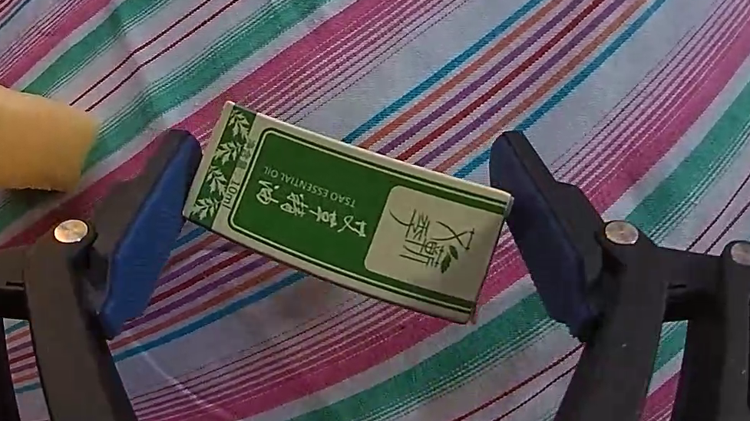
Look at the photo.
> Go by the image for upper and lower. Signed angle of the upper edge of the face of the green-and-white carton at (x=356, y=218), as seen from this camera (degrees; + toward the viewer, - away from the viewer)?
1
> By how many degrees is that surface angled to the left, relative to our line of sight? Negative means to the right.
7
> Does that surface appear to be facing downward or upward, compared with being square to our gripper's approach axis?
Up
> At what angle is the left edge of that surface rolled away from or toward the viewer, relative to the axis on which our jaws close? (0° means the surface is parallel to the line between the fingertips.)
Away by 9 degrees
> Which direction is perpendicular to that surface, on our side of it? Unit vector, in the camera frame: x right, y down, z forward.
x=-0.09, y=0.00, z=-1.00
